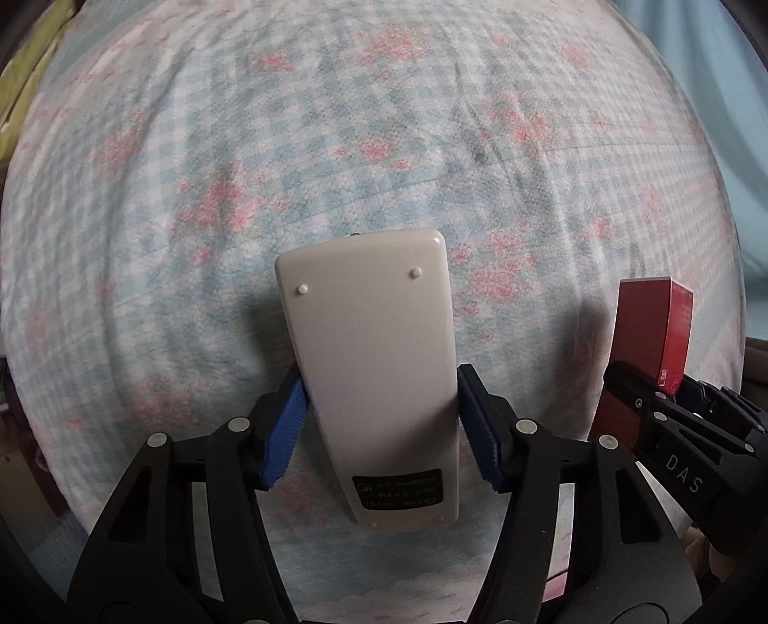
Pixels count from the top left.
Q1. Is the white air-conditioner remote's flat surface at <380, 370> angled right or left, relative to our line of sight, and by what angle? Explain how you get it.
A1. Normal (right, down, forward): [0.07, 0.27, -0.96]
Result: 4° right

